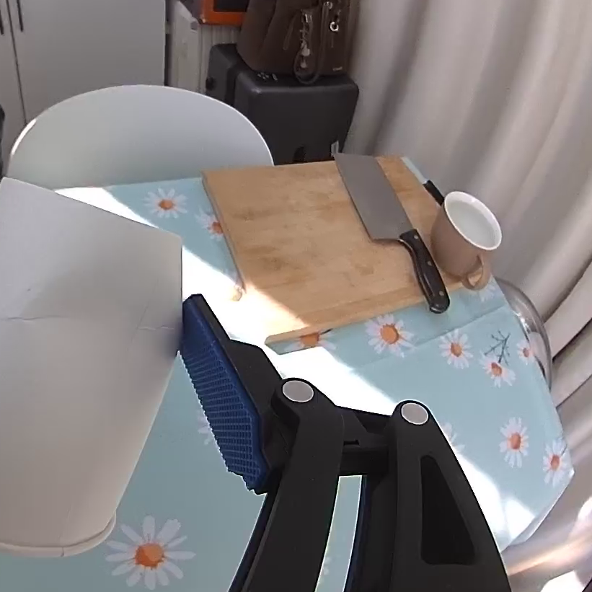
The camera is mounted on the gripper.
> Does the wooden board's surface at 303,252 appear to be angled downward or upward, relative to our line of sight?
up
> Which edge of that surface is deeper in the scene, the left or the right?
right
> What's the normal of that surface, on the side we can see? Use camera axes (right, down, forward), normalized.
x=0.31, y=-0.57, z=-0.76
